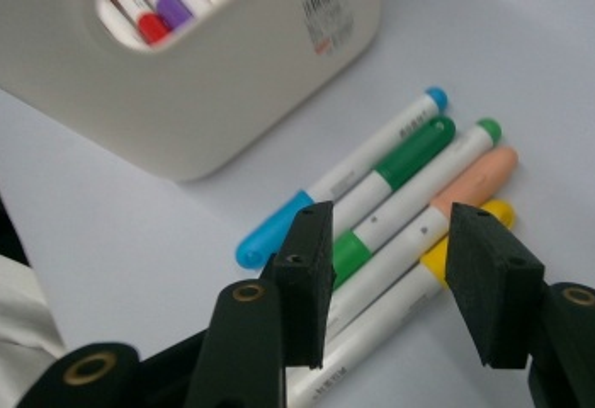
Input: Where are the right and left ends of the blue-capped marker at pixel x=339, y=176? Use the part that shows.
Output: x=445, y=94 and x=234, y=258
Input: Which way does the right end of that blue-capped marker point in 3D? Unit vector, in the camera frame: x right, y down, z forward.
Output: (0.79, -0.62, -0.01)
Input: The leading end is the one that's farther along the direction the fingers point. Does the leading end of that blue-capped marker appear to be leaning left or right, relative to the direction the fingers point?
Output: Right.
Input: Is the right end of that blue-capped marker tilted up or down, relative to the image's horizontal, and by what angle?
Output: Up by 38 deg.
